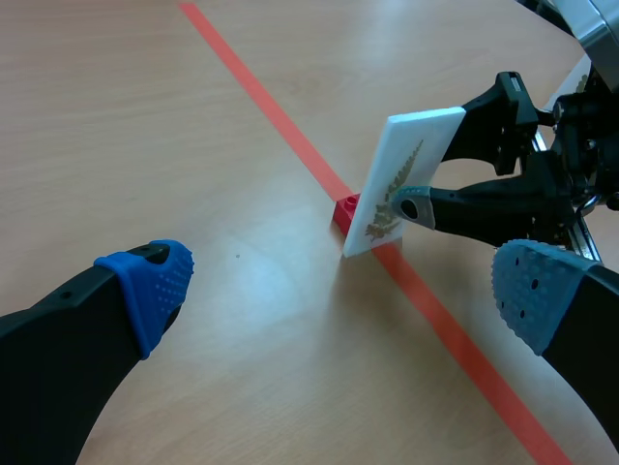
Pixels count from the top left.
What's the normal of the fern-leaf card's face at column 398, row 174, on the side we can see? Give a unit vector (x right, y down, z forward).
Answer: x=0.46, y=0.71, z=-0.53
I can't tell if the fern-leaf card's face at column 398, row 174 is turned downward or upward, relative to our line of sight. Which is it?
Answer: Down
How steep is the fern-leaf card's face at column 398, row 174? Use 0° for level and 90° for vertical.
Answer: 84 degrees
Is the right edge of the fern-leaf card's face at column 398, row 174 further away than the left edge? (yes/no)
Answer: Yes
